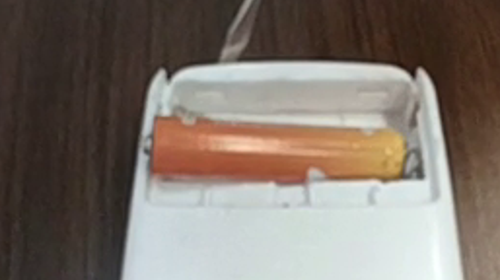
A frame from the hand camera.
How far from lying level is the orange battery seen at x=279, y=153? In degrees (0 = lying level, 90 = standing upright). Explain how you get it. Ends: right x=407, y=156; left x=152, y=147
Axis, left to right (right, down, forward): x=1.00, y=0.04, z=0.09
Up: x=-0.10, y=-0.50, z=-0.86
Result: 11 degrees
